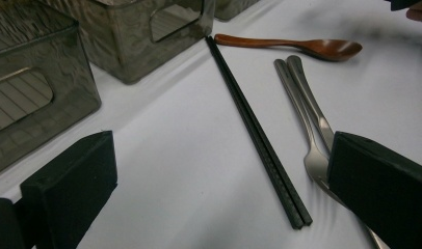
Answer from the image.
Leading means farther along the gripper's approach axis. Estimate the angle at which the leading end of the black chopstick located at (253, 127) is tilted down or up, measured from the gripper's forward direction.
Up by 35°.
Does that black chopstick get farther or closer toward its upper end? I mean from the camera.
Farther.
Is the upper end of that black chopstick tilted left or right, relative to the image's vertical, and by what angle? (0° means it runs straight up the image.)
Left by 27°.
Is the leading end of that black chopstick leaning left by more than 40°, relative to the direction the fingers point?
No.
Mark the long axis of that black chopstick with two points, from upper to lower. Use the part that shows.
(207, 37) and (304, 227)
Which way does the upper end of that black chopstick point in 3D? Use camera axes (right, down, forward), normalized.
[-0.28, -0.76, 0.58]
